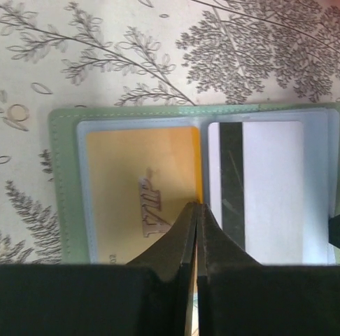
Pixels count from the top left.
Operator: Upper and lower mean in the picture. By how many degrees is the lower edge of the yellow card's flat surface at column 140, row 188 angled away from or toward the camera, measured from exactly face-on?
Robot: Away by 8°.
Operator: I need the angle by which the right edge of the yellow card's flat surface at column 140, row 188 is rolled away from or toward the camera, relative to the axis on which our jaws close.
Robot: Away by 17°.
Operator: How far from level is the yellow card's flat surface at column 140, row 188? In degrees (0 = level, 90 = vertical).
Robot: 1°.
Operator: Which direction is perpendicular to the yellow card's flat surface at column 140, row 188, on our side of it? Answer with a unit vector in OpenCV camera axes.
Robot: [0.19, 0.08, -0.98]
